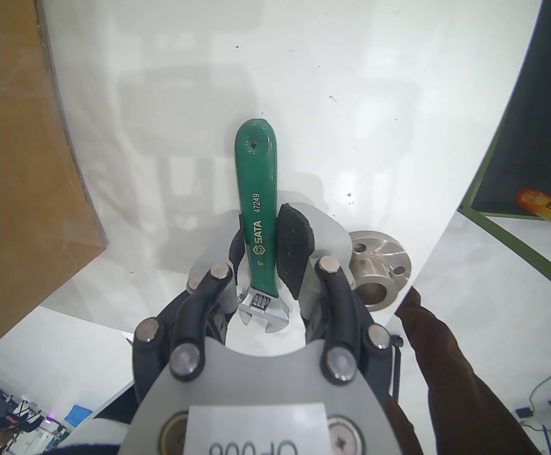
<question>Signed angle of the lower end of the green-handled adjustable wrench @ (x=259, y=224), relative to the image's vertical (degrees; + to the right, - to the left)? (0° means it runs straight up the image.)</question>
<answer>2</answer>
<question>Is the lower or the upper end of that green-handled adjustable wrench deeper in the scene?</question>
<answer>lower</answer>
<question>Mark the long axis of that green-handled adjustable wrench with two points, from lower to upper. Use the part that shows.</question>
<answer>(x=263, y=332) and (x=255, y=119)</answer>
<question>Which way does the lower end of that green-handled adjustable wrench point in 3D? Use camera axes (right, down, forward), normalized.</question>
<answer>[0.00, 0.86, 0.50]</answer>
